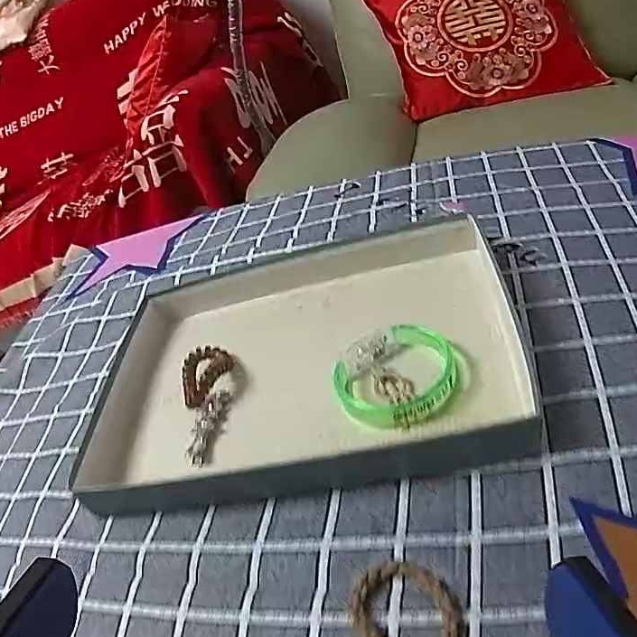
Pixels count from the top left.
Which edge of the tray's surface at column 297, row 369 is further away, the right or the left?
Left
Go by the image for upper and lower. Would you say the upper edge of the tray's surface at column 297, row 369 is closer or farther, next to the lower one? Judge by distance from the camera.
Farther
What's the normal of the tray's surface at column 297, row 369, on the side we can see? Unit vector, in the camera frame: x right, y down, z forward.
x=-0.30, y=-0.75, z=-0.58
